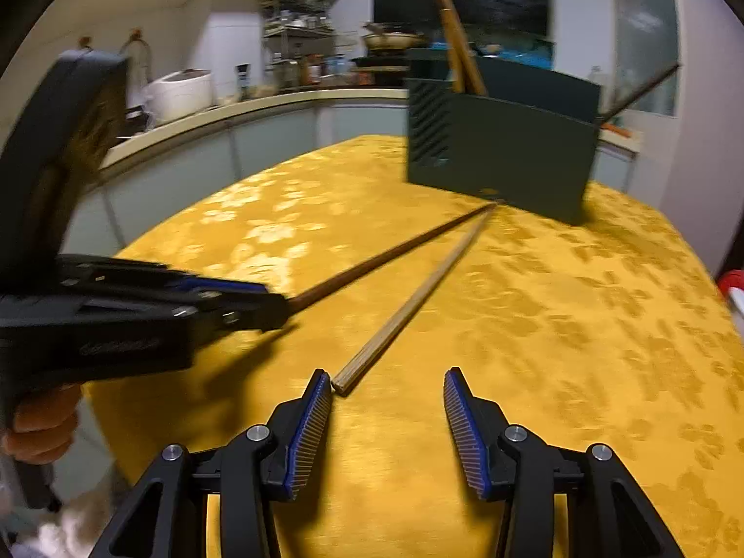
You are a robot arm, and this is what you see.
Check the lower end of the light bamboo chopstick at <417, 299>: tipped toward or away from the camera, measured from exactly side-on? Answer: toward
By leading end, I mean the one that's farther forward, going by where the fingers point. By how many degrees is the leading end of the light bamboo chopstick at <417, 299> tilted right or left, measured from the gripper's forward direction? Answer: 35° right
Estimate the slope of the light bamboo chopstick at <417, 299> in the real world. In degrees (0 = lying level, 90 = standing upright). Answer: 1°
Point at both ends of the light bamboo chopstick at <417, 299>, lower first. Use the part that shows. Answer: <335, 392> and <496, 205>
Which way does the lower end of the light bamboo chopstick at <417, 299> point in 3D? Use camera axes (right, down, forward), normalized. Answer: (-0.56, 0.49, -0.66)
